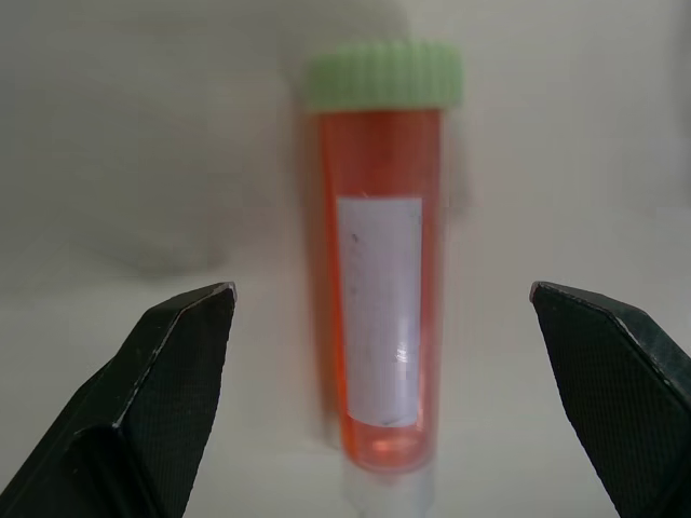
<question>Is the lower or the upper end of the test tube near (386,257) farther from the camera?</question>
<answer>The lower end.</answer>
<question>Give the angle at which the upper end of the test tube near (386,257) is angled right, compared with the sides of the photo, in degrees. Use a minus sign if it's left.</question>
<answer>-2</answer>
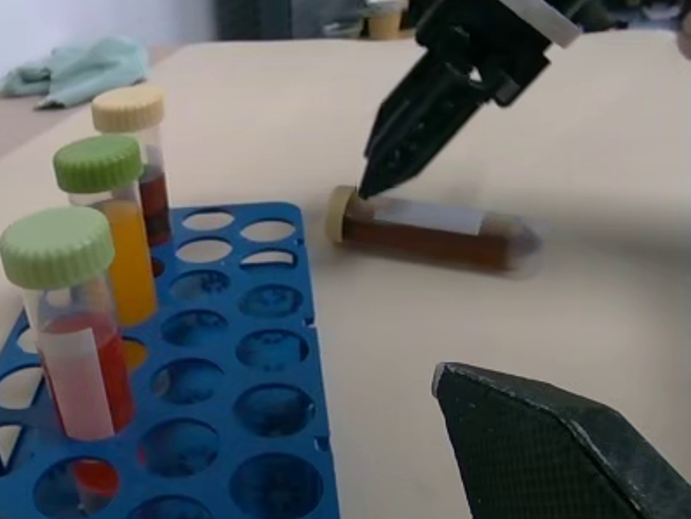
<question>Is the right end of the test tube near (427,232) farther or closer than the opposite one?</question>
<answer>Closer.</answer>
